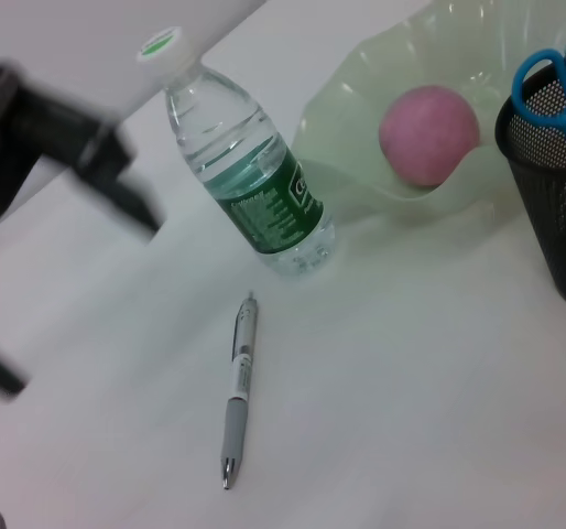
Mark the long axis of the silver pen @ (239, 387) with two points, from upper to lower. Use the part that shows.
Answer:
(250, 292) and (228, 489)
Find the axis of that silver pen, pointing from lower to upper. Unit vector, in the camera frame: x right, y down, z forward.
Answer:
x=0.04, y=-0.69, z=0.72
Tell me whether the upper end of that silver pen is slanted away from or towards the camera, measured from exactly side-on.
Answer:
Away
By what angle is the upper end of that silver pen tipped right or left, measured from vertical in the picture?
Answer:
Right by 6 degrees
